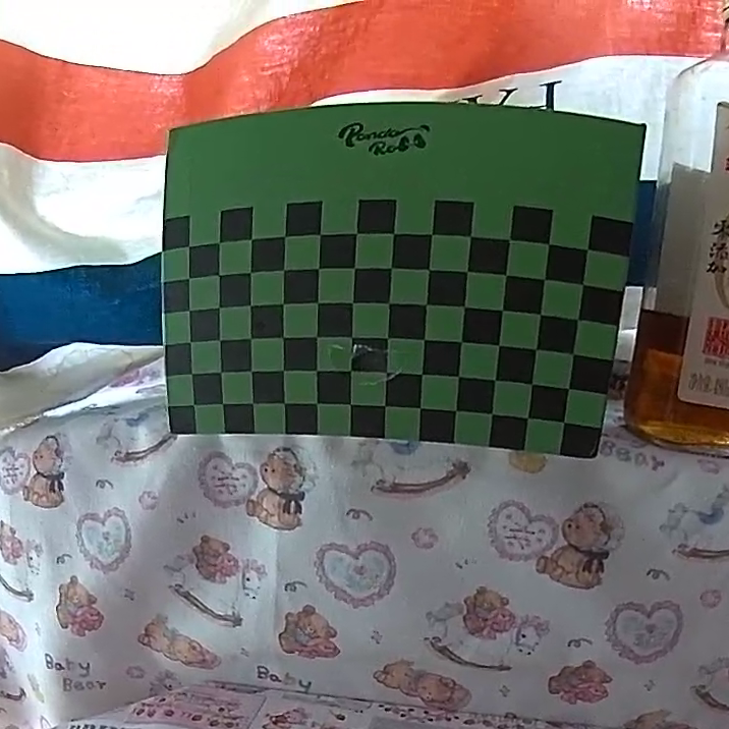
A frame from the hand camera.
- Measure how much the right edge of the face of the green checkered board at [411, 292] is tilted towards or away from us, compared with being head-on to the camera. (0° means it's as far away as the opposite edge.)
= Towards us by 9 degrees.
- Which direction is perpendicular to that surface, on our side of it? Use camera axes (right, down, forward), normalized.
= x=-0.23, y=0.17, z=-0.96
